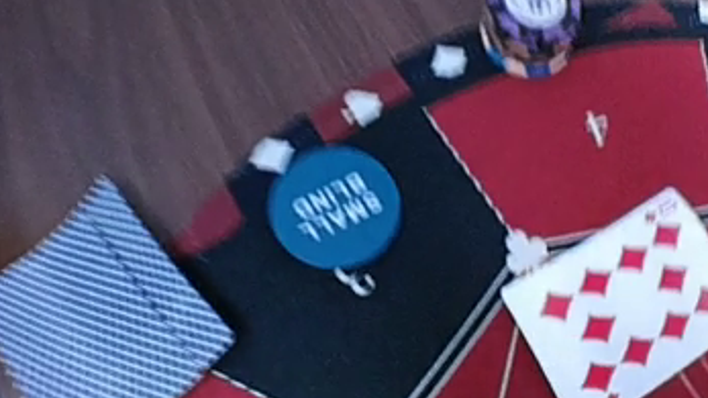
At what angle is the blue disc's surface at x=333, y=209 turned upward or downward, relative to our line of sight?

21 degrees up

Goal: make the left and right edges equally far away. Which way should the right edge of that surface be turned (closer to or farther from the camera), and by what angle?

Turn it 3 degrees farther from the camera

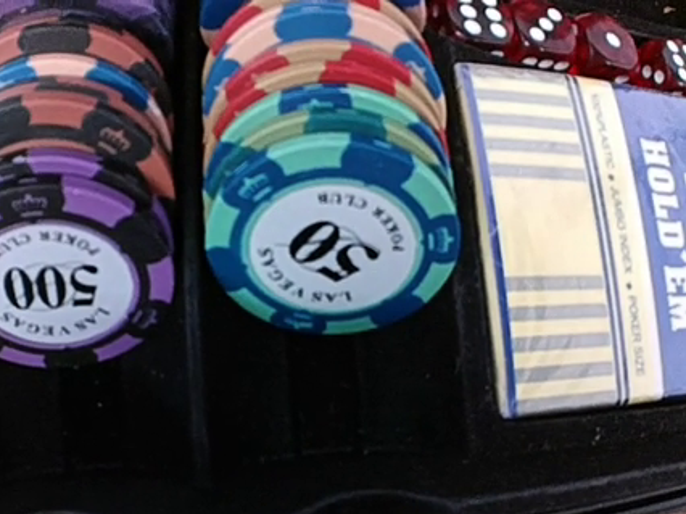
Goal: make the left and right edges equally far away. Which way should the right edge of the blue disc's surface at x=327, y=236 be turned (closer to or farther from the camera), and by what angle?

Turn it 2 degrees closer to the camera

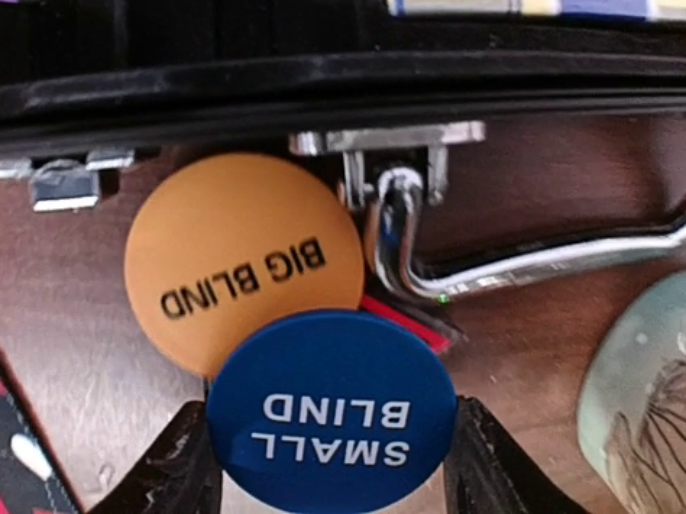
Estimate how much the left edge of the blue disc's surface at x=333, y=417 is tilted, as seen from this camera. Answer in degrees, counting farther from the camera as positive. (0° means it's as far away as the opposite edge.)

-3

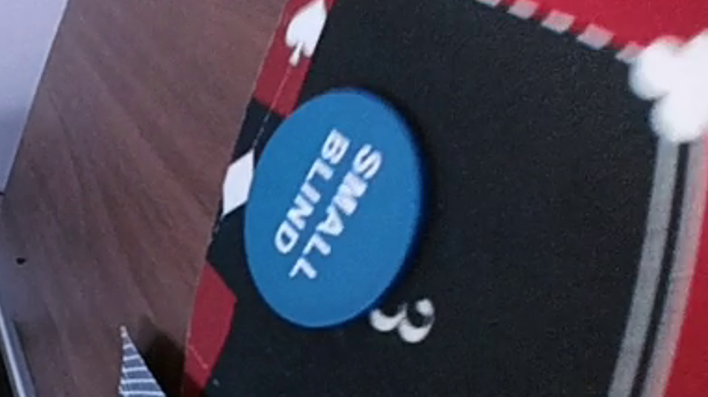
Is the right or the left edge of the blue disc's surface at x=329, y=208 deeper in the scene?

Left

